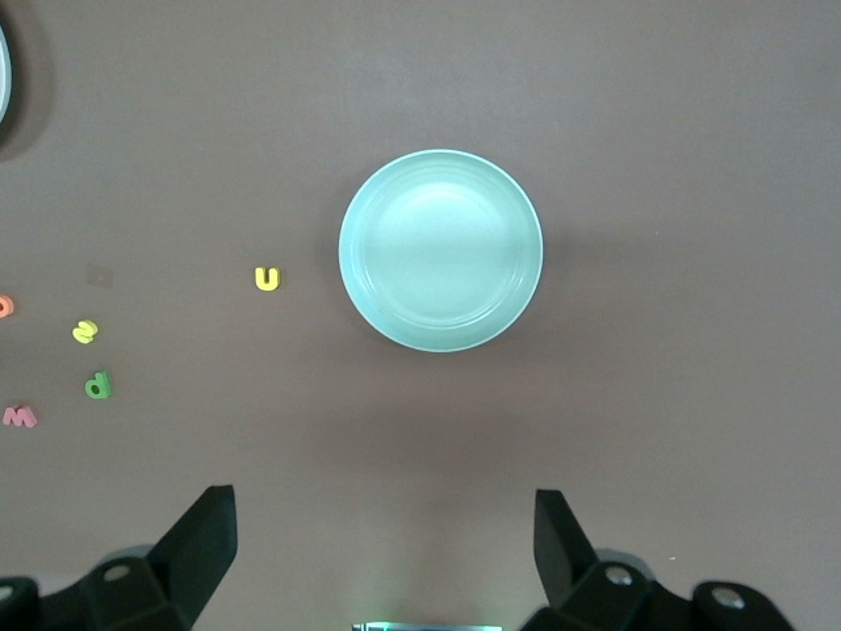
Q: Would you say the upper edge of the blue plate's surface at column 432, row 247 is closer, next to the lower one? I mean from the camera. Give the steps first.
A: Normal (right, down, forward): x=-0.06, y=0.27, z=-0.96
Result: Yep
